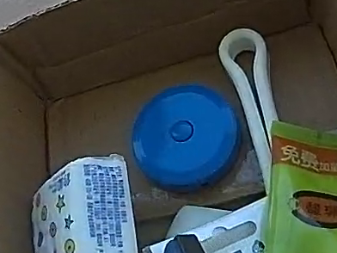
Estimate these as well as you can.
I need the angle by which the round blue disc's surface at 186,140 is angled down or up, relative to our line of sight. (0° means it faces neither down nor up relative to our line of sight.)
Up by 23°
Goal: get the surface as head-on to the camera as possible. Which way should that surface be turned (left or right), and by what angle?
Turn it right by 14°
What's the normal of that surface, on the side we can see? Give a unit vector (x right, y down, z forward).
(-0.25, -0.41, -0.88)
